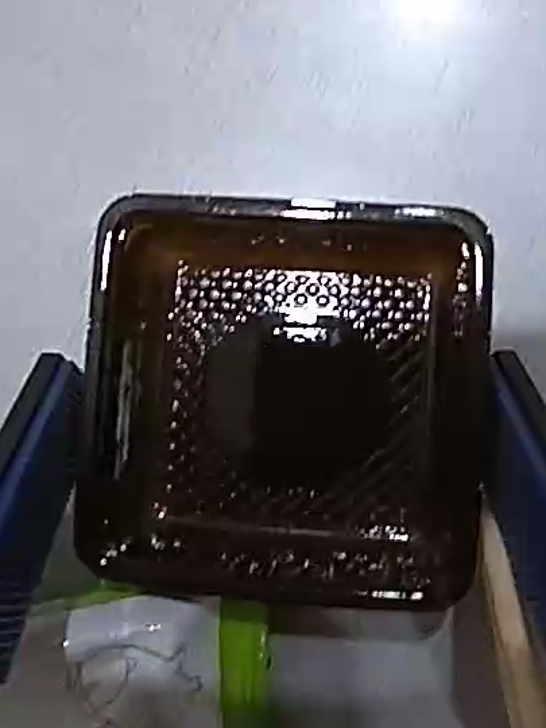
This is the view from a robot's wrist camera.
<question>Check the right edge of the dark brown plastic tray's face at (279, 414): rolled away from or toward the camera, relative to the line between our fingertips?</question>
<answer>Toward the camera.</answer>
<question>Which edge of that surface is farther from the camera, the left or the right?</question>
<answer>The left edge.</answer>
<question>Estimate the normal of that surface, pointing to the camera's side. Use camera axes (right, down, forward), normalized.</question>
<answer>x=-0.15, y=-0.02, z=-0.99</answer>
